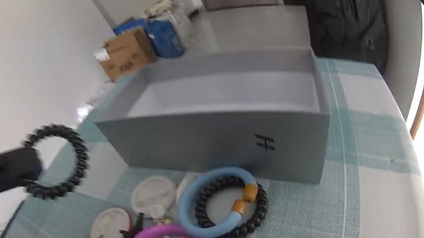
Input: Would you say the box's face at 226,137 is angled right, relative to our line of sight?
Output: No
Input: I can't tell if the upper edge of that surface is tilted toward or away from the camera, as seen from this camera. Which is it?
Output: Toward
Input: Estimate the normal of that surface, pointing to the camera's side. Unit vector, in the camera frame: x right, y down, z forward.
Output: [-0.25, 0.64, -0.73]
